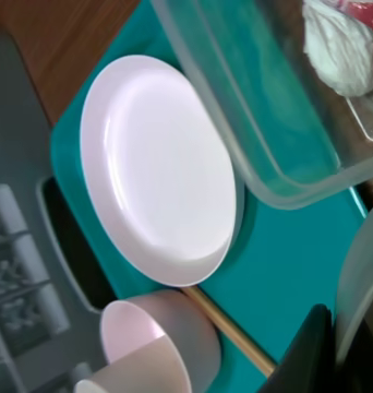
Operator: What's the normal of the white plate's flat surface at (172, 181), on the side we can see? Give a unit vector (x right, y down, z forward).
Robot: (-0.73, 0.22, -0.65)
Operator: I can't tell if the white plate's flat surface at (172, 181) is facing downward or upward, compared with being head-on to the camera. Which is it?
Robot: down
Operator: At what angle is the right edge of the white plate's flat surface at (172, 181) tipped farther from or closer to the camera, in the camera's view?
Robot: 50 deg closer
